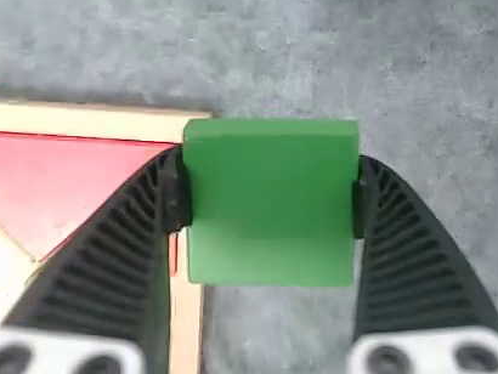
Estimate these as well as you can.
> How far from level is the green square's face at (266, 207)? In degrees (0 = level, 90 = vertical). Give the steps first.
Normal (right, down, forward): [-0.13, 0.40, -0.91]
Up: [-0.06, 0.35, -0.93]
Result: 5°.
